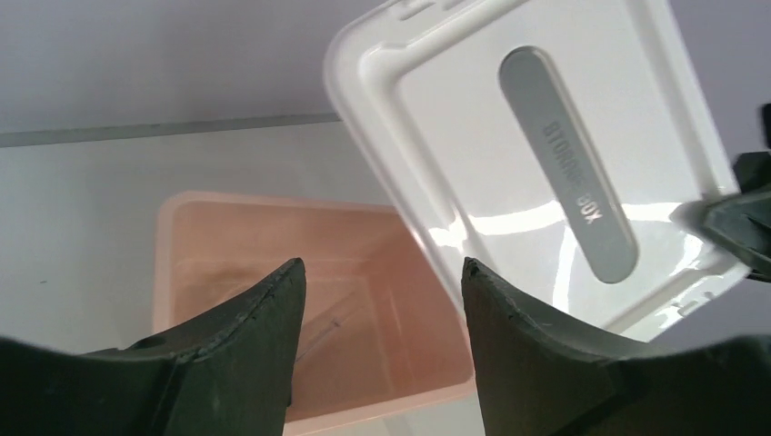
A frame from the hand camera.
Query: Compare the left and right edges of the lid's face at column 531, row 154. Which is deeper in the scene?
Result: The right edge.
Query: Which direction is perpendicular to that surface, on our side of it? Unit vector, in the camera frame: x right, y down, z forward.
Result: x=0.16, y=0.14, z=-0.98
